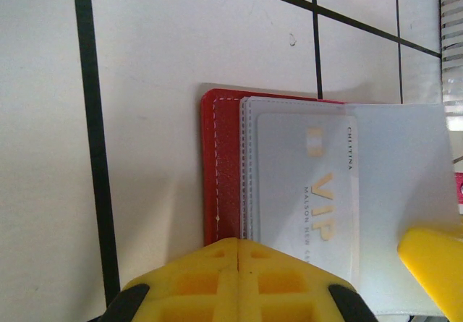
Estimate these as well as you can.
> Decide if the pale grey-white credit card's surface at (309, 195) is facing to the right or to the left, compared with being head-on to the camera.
right
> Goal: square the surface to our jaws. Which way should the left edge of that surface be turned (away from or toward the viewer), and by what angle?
turn it 30 degrees away from the viewer
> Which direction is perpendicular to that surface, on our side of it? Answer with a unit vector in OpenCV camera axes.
(0.50, 0.02, -0.86)
